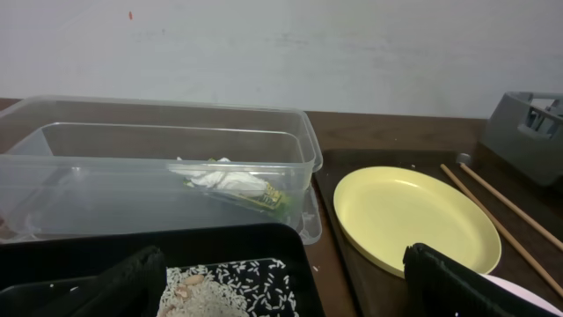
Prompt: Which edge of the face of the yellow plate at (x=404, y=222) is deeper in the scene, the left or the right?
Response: Right

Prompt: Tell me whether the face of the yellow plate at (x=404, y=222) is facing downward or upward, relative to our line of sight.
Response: Up

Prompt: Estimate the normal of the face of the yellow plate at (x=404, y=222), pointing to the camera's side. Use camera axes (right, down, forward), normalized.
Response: [0.08, -0.83, -0.55]

